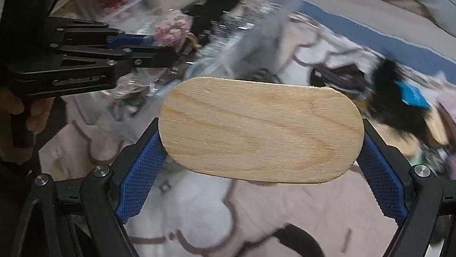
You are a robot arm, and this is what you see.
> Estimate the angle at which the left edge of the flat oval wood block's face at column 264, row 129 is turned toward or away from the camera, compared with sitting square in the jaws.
0°
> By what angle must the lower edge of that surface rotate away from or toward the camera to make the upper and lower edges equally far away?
turn it toward the camera by 5°
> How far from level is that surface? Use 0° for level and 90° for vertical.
39°
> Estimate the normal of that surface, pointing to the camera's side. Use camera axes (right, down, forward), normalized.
[-0.14, 0.09, -0.99]
